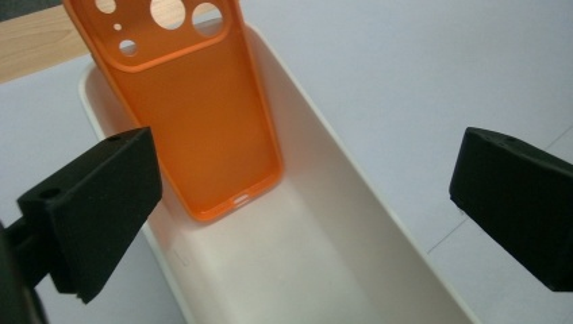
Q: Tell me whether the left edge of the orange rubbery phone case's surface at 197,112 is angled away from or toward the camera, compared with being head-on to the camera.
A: Toward the camera
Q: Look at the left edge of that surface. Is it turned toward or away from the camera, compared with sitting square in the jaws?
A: Toward the camera
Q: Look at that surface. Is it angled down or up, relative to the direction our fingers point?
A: Down
